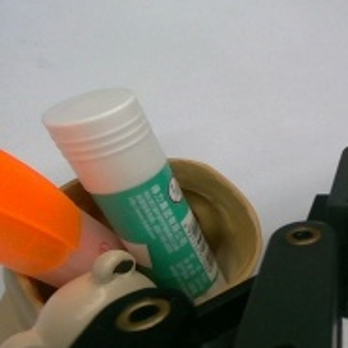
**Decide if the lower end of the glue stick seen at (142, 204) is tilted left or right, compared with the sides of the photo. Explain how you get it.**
Ends: lower (201, 302); upper (76, 96)
Result: right

